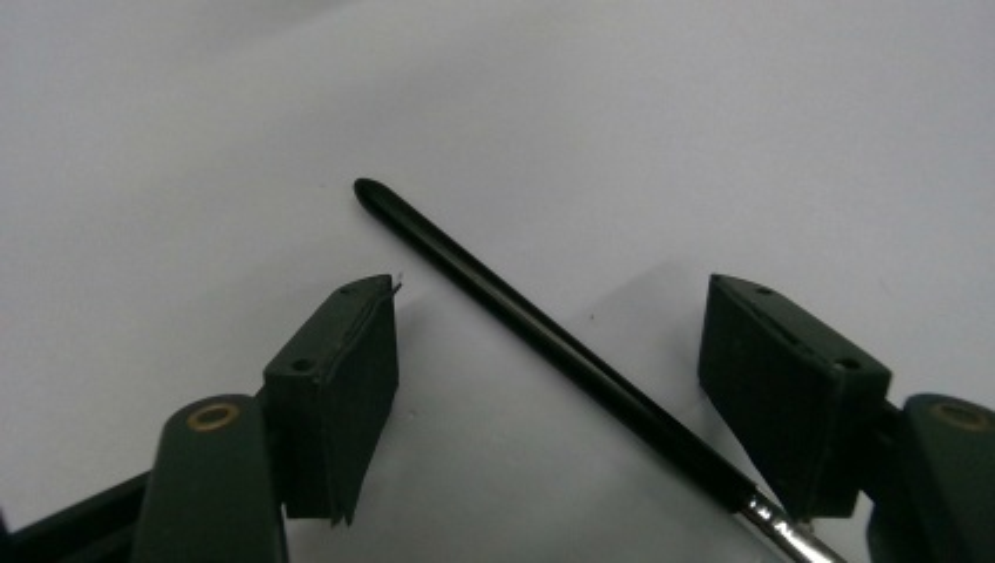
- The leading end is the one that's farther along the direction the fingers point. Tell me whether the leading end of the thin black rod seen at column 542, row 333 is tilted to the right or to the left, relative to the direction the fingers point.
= Left.
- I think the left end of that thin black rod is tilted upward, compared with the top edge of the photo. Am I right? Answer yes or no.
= Yes.
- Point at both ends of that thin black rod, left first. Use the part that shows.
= column 358, row 181 and column 750, row 504
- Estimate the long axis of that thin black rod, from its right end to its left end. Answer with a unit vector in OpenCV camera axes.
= (-0.76, -0.62, 0.20)
